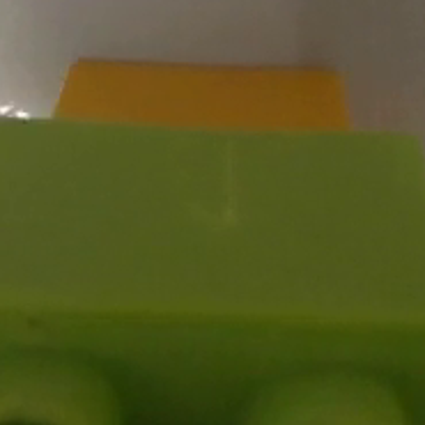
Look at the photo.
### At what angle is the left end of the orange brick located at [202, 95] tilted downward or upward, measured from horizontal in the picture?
up by 3°

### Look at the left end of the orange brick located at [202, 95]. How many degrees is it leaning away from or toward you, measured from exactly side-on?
away by 2°

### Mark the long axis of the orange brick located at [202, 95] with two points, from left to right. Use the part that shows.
[57, 88] and [349, 103]

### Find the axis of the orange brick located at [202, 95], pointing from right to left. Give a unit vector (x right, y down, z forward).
x=-1.00, y=-0.06, z=0.01

